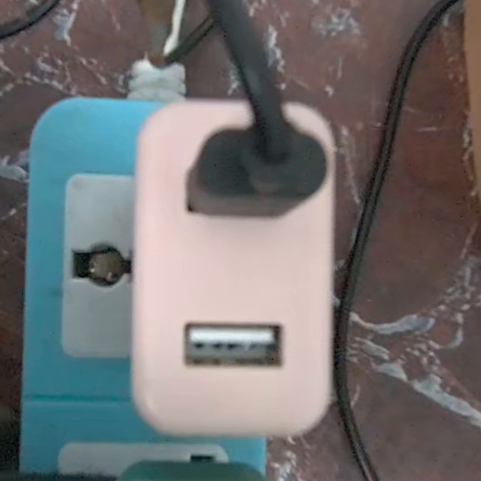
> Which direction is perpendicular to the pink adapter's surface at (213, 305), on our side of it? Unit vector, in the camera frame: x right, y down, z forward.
(0.14, -0.05, -0.99)
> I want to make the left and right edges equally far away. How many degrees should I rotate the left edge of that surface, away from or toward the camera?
Turn it away from the camera by 6°.
